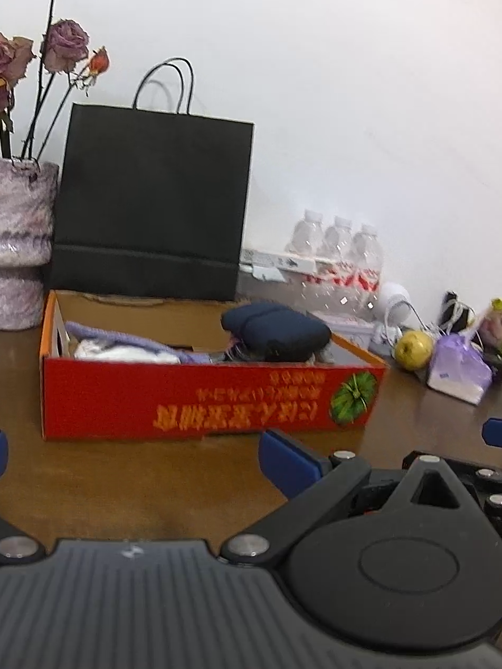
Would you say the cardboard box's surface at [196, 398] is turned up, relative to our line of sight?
nope
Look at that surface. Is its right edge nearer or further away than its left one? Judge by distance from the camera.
further away
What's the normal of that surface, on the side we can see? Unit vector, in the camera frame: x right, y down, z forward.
(0.42, 0.35, -0.83)
